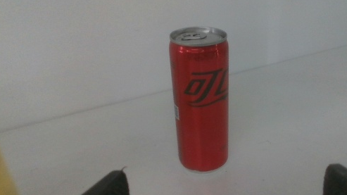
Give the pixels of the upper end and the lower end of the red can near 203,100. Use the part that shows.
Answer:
200,27 and 205,171
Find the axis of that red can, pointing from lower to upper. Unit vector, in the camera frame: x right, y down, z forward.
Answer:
(-0.07, -0.85, -0.52)
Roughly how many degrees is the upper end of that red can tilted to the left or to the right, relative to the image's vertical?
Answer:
2 degrees left
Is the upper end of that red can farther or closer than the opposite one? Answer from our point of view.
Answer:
closer
